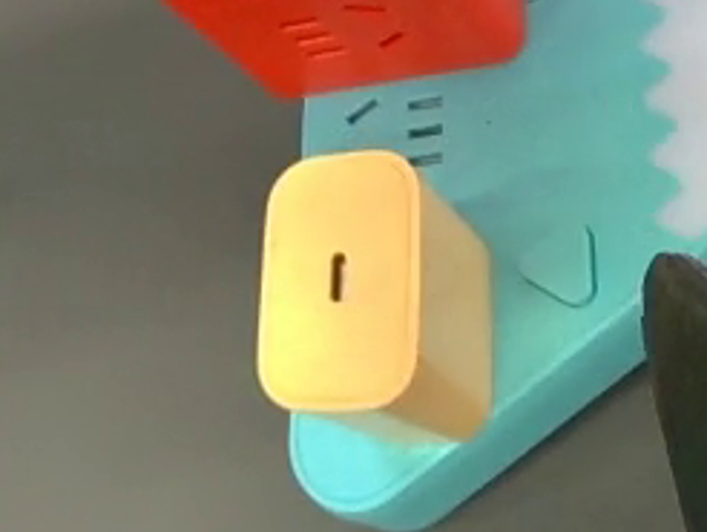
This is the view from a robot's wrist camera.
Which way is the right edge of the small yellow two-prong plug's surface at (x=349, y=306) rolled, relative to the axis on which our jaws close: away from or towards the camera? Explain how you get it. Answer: Normal (right, down, forward): (-0.25, -0.25, -0.93)
Line between the fingertips: (1.00, 0.00, 0.03)
Result: towards the camera
